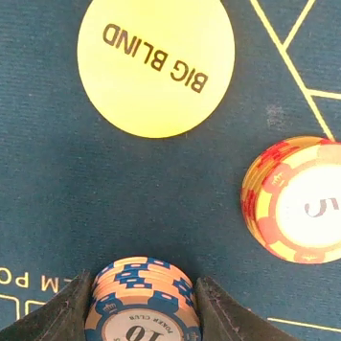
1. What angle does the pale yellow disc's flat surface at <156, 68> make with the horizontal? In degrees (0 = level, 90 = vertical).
0 deg
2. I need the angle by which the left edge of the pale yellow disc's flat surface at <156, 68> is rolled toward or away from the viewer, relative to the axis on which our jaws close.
5 deg away from the viewer
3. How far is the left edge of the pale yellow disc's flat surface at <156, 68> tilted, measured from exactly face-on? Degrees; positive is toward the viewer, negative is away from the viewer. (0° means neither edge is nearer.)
-3
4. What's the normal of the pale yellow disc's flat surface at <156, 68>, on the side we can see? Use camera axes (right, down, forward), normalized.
[-0.02, 0.27, -0.96]
